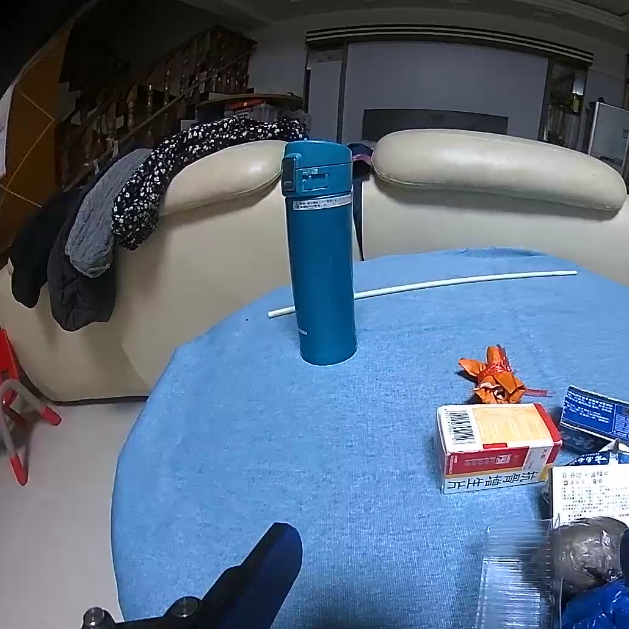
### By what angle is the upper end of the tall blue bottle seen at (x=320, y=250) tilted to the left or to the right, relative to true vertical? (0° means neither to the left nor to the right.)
1 degree right

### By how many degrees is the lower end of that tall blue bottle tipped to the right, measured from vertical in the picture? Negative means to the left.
2

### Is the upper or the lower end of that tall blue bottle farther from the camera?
Lower

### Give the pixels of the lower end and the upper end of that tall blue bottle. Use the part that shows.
(x=328, y=364) and (x=319, y=138)

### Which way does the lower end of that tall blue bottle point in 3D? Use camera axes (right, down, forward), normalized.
(0.11, 0.89, 0.45)

